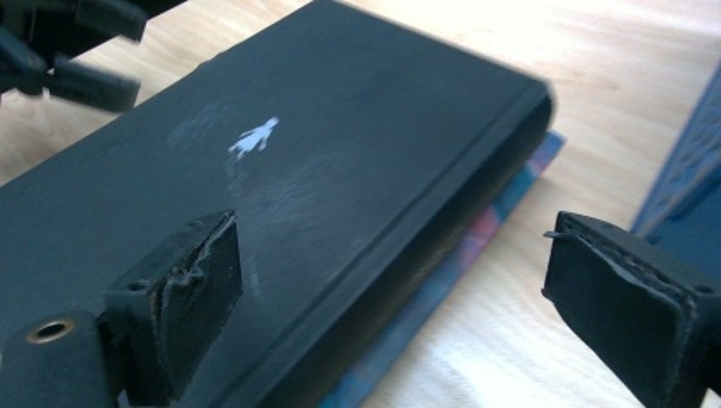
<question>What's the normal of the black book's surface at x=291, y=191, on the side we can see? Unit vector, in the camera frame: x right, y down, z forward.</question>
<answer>(-0.11, -0.55, -0.83)</answer>
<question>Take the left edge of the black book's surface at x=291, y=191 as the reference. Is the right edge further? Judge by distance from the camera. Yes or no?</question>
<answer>No.</answer>
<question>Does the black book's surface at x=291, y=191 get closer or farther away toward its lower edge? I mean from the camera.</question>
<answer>Closer.</answer>
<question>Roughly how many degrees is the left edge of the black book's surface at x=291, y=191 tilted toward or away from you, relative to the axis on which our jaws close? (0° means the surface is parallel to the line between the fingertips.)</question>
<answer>Away by 7°.</answer>
